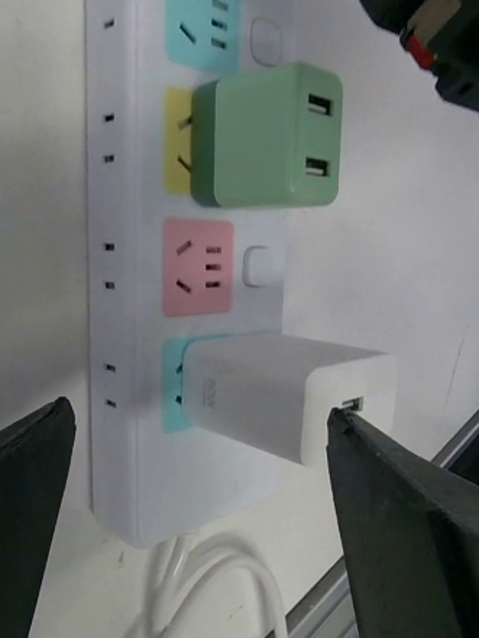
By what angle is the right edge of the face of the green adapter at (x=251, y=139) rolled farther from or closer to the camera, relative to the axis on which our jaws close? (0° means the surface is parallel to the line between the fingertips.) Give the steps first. Normal (right, down, forward): [-0.65, 0.09, -0.76]
Line between the fingertips: [1.00, 0.01, 0.02]
Result: Closer to the camera by 42°.
